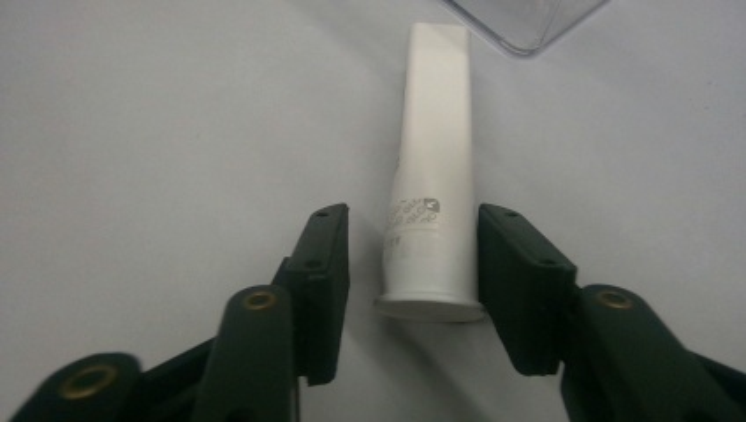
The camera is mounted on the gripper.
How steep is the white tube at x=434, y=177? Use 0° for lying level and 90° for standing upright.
4°

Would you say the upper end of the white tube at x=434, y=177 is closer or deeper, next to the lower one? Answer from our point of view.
Deeper

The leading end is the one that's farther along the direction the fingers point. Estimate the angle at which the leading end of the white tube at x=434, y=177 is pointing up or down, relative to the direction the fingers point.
46° up

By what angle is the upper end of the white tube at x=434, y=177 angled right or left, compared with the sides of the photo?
2° right

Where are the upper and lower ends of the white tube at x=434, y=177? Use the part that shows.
x=438, y=23 and x=430, y=321

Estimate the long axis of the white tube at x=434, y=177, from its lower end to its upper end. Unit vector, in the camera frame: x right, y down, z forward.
[0.10, -0.89, 0.44]

